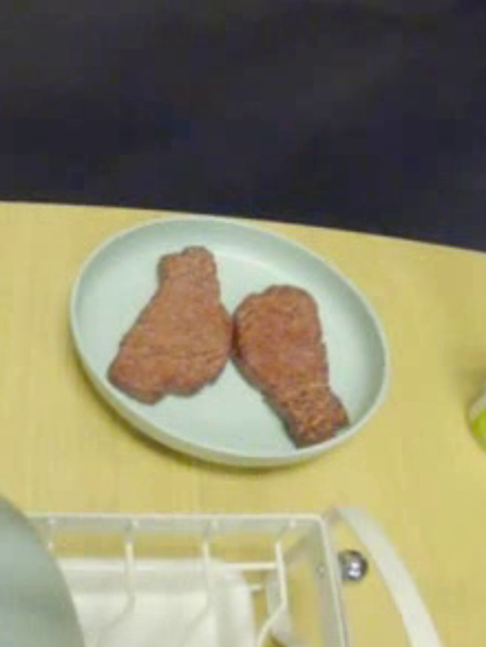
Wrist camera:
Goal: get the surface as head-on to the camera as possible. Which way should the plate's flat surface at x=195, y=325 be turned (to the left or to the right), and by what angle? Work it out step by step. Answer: Normal (right, down, forward): [0.25, -0.65, -0.71]
Result: Turn it 15° left.
